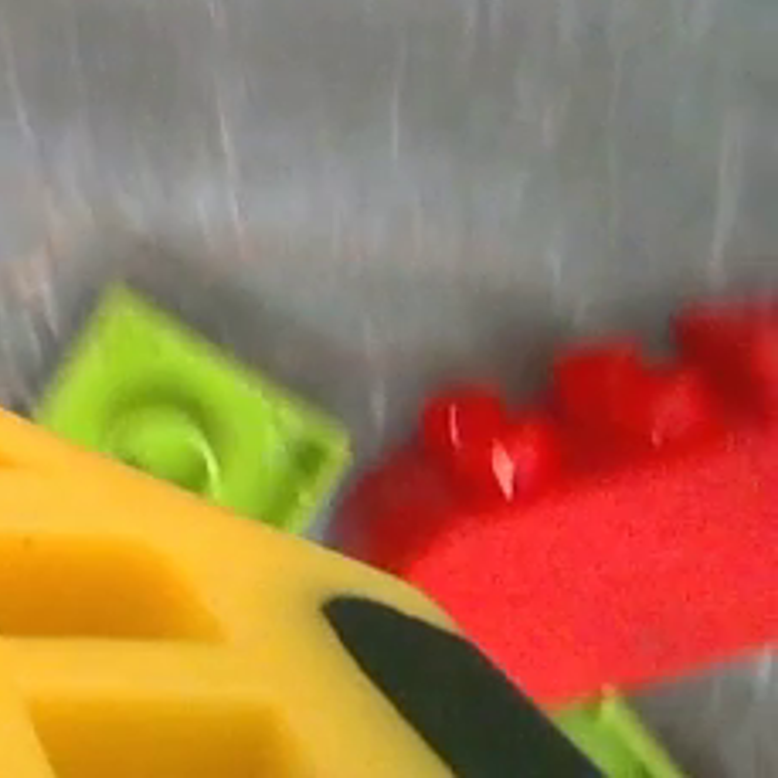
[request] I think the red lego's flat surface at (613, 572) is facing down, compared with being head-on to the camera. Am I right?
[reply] Yes.
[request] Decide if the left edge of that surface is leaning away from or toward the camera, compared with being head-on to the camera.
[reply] Toward.
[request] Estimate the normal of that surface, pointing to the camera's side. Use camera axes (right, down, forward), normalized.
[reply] [0.20, 0.19, -0.96]
